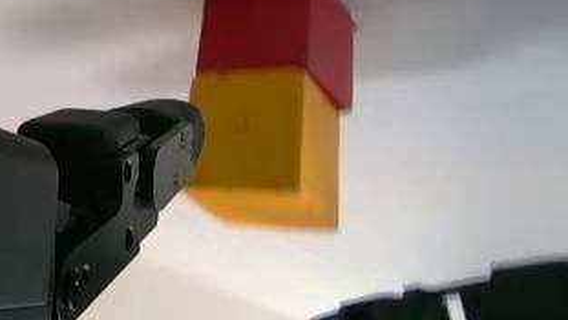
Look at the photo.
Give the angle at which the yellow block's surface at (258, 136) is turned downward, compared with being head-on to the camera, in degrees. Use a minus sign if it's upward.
-22
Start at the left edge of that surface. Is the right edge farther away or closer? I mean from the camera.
closer
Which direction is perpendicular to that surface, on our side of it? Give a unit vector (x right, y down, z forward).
x=-0.37, y=-0.32, z=-0.87
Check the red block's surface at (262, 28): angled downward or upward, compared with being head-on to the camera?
upward
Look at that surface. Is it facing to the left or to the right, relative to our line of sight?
to the left
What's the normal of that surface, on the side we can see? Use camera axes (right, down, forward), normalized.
x=-0.40, y=-0.40, z=-0.82
